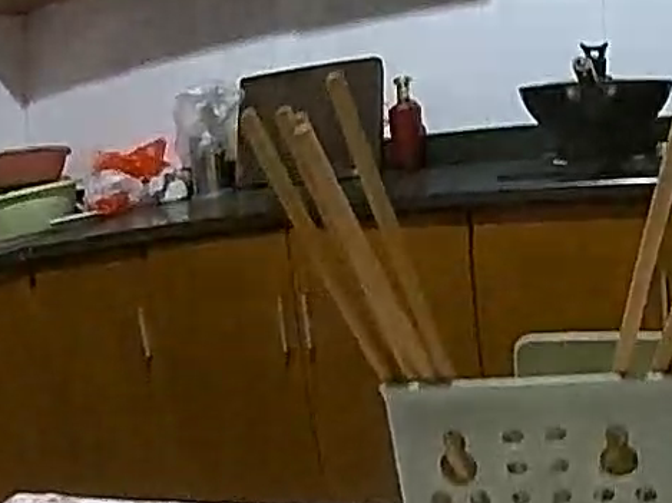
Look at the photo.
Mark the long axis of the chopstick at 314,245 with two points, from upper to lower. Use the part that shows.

246,108 and 388,380

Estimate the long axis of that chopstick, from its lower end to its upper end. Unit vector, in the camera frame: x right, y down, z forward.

x=-0.48, y=-0.87, z=-0.12

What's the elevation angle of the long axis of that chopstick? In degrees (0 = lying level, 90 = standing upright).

67 degrees

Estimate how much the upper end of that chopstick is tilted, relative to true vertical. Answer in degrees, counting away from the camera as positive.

0

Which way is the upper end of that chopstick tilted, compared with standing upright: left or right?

left

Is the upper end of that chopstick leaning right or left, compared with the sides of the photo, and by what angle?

28 degrees left

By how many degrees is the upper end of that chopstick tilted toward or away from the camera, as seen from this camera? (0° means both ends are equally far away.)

6 degrees toward

